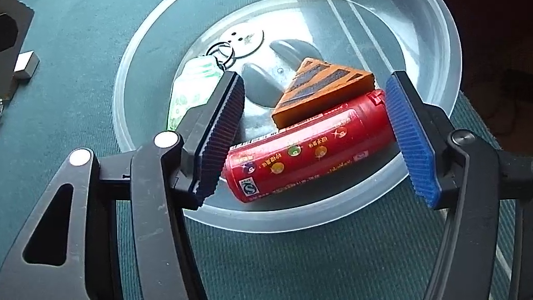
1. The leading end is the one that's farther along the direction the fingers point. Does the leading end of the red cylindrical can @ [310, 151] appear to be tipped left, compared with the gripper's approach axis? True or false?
False.
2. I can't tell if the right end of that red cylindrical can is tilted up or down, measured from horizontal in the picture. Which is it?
Up.
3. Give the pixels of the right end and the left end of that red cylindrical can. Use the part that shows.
[393, 111] and [224, 183]
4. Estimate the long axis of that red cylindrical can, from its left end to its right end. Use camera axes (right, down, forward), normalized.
x=0.92, y=-0.38, z=-0.10
